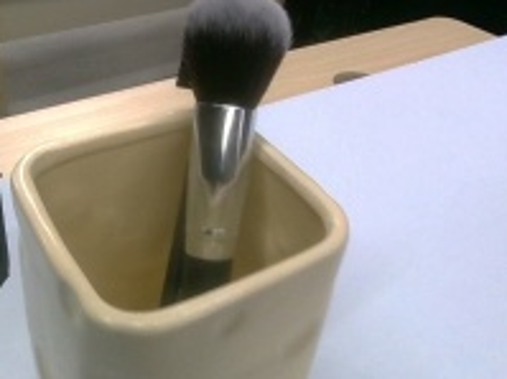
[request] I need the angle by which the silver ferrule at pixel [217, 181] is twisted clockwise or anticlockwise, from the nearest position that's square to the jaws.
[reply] Clockwise by 5°.
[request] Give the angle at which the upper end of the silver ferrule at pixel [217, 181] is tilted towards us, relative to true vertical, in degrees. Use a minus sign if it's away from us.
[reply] -30
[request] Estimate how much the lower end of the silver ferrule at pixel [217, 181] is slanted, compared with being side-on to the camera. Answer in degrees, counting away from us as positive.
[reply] 8
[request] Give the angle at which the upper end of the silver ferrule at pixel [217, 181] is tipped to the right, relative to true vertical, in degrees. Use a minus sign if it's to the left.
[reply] -2
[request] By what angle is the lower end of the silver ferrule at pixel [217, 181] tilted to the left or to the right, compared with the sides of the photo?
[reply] To the left by 4°.
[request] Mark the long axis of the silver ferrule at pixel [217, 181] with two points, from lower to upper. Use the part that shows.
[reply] [211, 259] and [223, 105]
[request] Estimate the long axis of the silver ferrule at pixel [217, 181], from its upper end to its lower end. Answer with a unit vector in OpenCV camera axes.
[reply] [-0.08, 0.99, 0.15]
